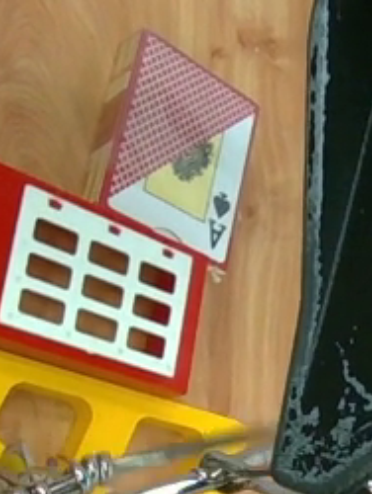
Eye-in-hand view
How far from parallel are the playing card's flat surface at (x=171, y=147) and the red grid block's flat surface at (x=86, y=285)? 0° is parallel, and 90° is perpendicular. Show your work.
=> Normal (right, down, forward): [0.54, -0.24, -0.80]
Other normal: [0.53, -0.24, -0.81]
Result: 1 degree
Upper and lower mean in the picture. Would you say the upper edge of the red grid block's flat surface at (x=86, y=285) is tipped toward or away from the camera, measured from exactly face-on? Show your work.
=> Normal (right, down, forward): [0.53, -0.24, -0.81]
Result: away
